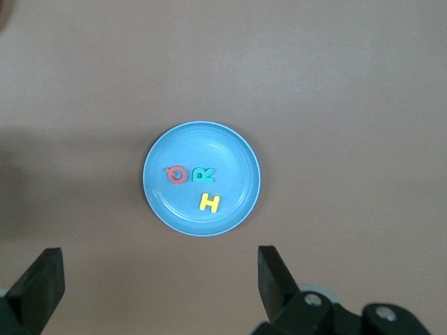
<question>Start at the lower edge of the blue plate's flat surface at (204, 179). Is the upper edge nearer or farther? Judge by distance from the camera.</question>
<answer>Nearer.</answer>
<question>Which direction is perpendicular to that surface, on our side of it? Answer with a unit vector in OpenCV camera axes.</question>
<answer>(0.03, 0.20, -0.98)</answer>
